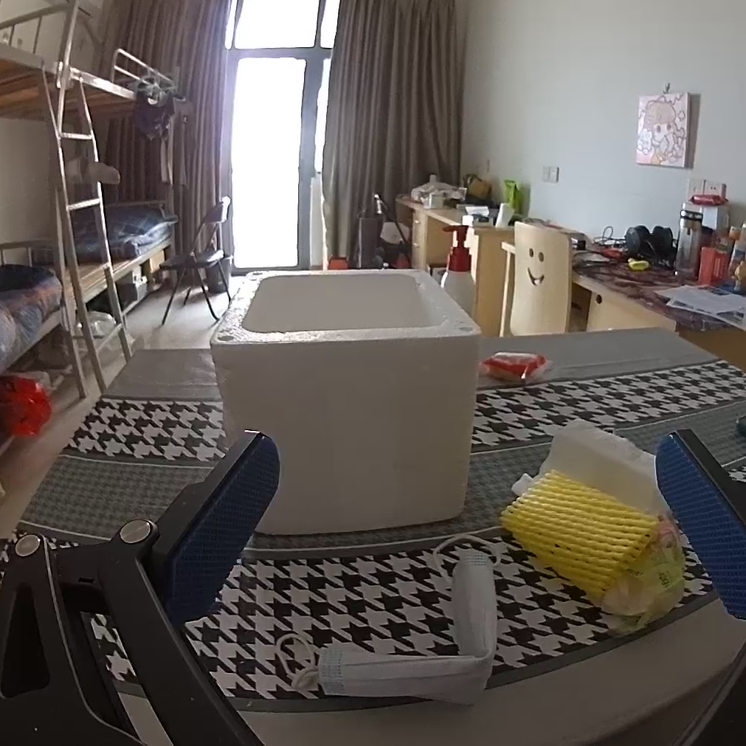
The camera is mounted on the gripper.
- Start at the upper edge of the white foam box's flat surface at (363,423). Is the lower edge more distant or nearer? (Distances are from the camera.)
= more distant
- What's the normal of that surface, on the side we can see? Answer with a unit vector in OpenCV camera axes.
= x=0.12, y=0.45, z=-0.89
